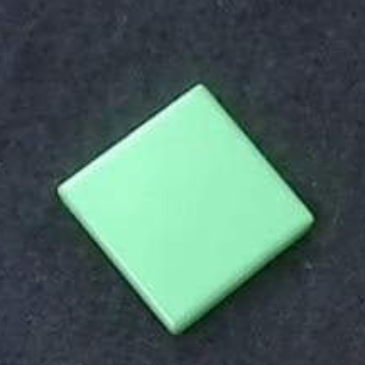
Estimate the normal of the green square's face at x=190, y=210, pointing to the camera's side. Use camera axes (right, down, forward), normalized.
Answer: (-0.03, -0.29, -0.96)
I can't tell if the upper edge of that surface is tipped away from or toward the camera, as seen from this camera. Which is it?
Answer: Away from the camera
